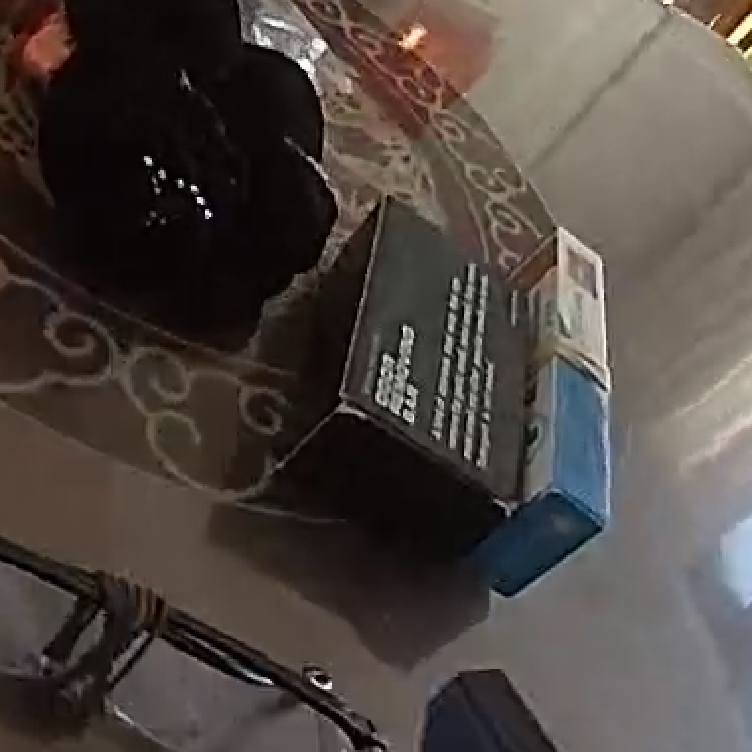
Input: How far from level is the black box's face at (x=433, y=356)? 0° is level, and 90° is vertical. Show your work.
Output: Normal (right, down, forward): [0.58, -0.59, -0.56]
Up: [0.58, -0.59, -0.56]
Result: 0°
